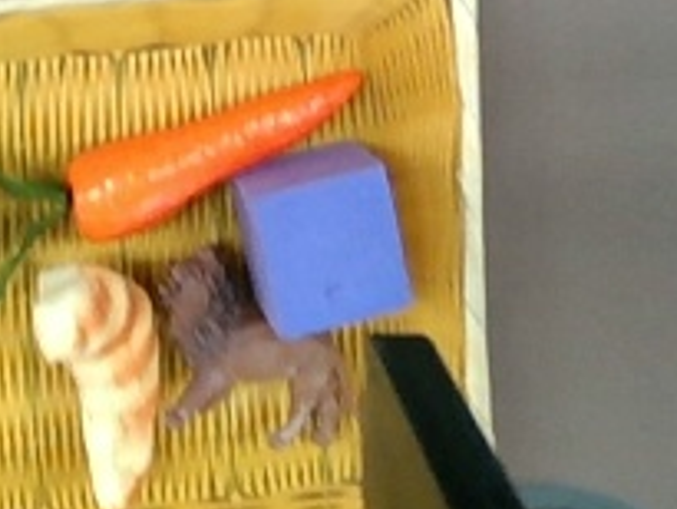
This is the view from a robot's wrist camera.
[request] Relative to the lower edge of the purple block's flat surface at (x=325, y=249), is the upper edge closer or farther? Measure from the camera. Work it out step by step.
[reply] Normal (right, down, forward): x=0.17, y=0.28, z=-0.94
Result: Closer.
